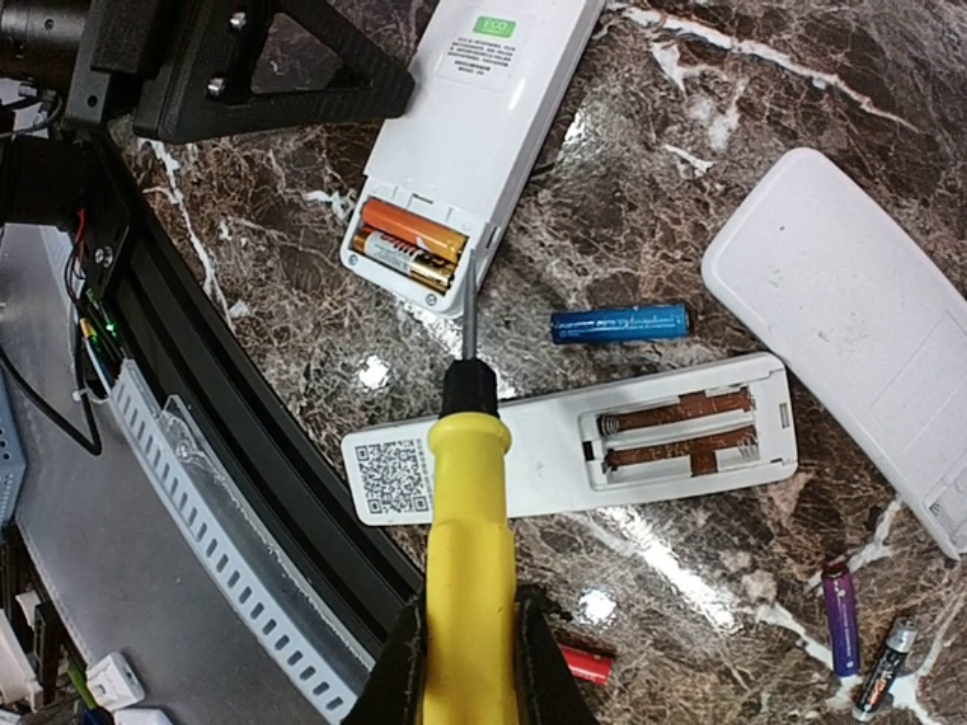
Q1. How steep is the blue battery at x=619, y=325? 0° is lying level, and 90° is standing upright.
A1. 0°

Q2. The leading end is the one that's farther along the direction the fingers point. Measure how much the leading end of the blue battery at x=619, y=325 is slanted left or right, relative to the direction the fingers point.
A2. left by 69°

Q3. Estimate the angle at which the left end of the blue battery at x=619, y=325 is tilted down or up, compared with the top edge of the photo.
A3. down by 5°

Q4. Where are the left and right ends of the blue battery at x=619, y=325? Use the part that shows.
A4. x=551, y=330 and x=688, y=319

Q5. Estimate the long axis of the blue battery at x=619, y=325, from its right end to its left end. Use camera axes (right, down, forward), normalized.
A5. x=-0.92, y=0.06, z=0.39

